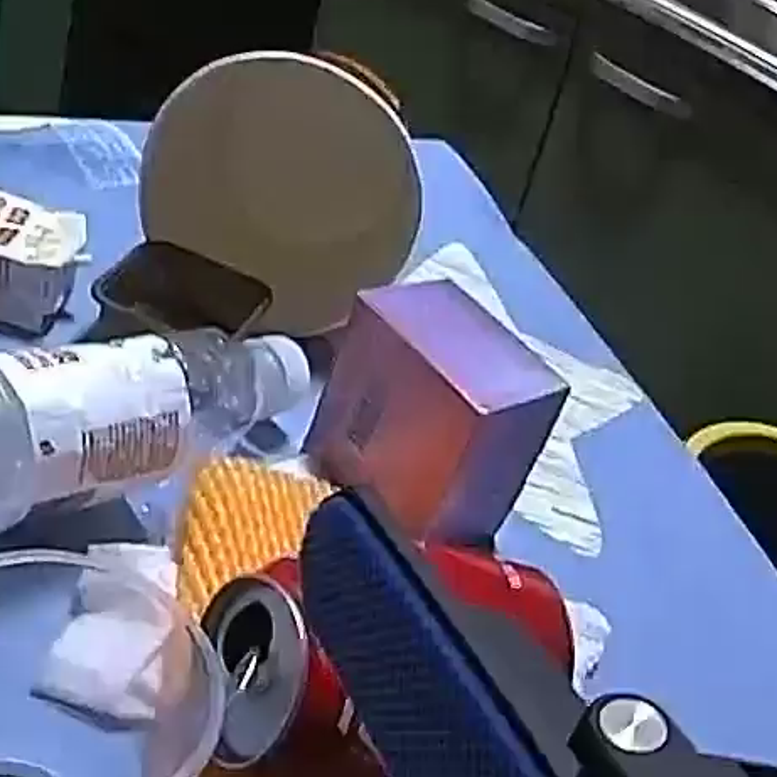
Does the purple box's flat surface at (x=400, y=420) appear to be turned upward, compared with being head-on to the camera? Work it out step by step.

Normal (right, down, forward): [-0.69, 0.13, -0.71]
Result: nope

